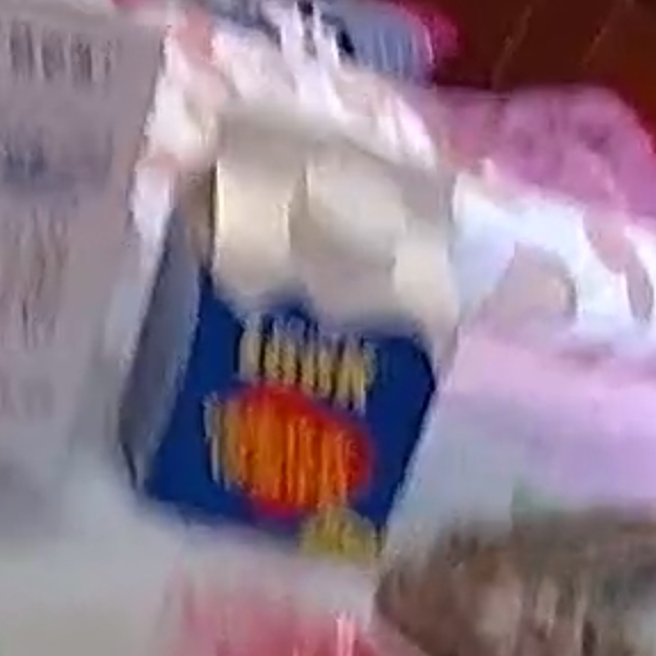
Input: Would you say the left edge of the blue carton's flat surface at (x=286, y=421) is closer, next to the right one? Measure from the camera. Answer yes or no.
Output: Yes.
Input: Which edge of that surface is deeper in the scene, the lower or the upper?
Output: Lower.
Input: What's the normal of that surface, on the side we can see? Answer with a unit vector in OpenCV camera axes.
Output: (0.28, 0.30, -0.91)
